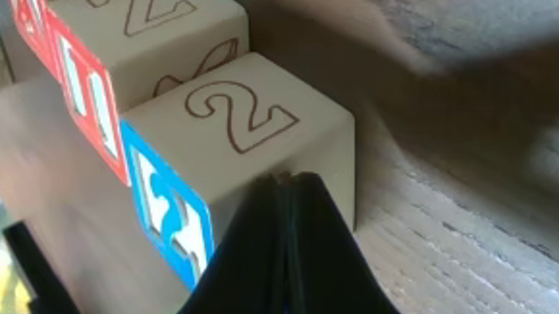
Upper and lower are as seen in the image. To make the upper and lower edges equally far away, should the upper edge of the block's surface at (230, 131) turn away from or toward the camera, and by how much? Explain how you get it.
Normal (right, down, forward): (-0.07, -0.72, -0.69)
Result: Turn it 49 degrees toward the camera
